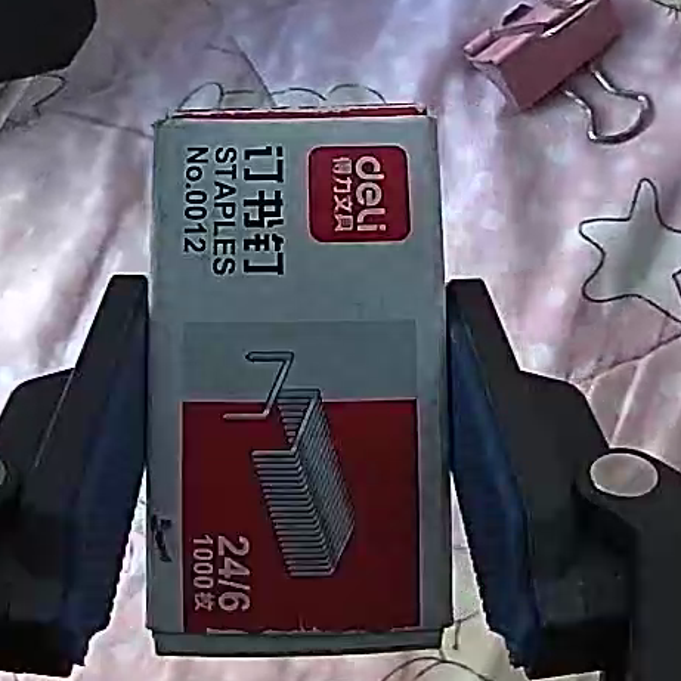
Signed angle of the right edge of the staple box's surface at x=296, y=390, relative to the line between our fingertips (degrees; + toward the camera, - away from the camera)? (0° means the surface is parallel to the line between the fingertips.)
1
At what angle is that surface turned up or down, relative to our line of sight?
up by 4 degrees
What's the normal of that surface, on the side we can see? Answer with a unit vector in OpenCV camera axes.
(0.03, -0.13, -0.99)
